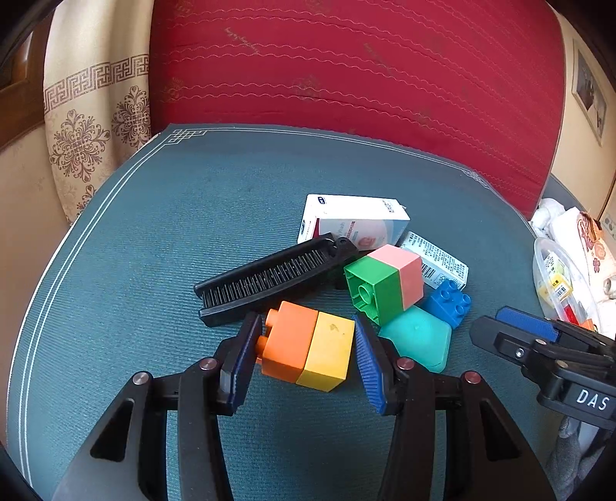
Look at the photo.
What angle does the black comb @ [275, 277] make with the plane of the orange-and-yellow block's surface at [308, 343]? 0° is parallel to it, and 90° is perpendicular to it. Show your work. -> Ends: right [354, 243]; left [197, 310]
Axis, left to right (right, down, forward): x=0.90, y=-0.37, z=0.26
Other normal: x=0.17, y=-0.63, z=-0.76
Result: 11 deg
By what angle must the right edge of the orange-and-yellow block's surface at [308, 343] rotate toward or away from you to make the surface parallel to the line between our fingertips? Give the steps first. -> Normal (right, down, forward): x=0.17, y=-0.63, z=-0.76
Line between the fingertips: x=1.00, y=0.01, z=0.03
Result: Turn it 8 deg toward me
